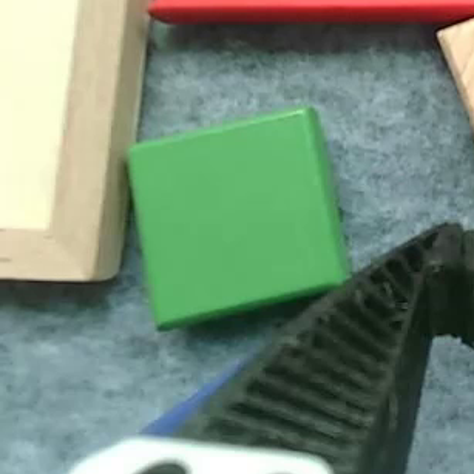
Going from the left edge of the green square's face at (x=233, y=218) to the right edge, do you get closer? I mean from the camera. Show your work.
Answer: Normal (right, down, forward): x=-0.36, y=0.00, z=-0.93
Result: yes
